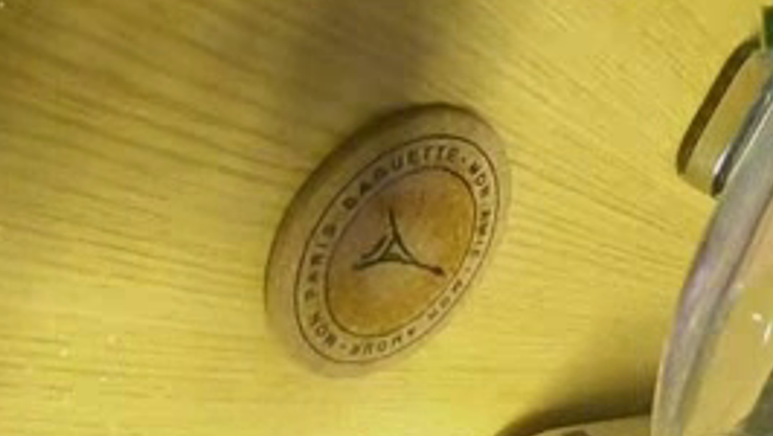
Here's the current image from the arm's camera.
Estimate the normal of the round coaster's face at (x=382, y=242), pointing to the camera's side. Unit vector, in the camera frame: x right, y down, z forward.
[0.64, 0.30, -0.70]
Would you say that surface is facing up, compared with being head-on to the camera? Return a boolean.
False
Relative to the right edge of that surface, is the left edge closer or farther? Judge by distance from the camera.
Closer.
